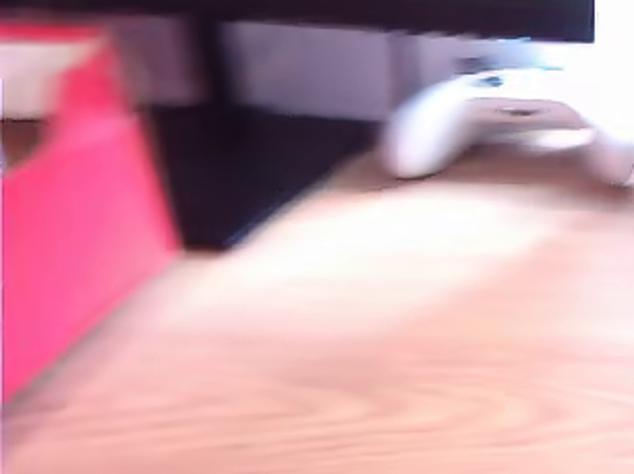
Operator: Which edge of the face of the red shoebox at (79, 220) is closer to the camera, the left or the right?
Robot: the left edge
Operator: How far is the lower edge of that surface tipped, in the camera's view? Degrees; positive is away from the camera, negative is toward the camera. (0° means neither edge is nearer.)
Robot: 9
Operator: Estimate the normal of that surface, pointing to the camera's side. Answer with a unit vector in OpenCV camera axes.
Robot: [0.91, 0.10, -0.40]
